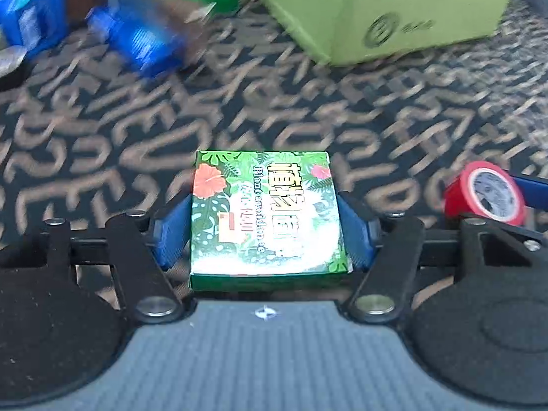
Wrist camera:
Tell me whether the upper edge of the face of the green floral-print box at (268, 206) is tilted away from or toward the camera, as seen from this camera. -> Away from the camera
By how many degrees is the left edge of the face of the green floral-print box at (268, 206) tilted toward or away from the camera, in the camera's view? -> Toward the camera by 5°
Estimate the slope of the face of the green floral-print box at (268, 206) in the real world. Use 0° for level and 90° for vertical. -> 4°
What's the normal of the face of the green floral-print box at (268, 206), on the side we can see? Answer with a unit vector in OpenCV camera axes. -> (0.09, -0.58, -0.81)
